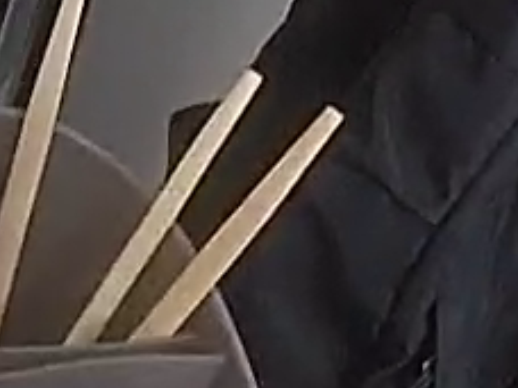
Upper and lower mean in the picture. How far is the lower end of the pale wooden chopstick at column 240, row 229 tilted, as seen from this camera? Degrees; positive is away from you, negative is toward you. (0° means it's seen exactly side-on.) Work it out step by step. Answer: Ends: lower column 142, row 348; upper column 338, row 111
Axis, upper to lower (right, down, forward): (-0.63, 0.77, 0.08)
Result: 6
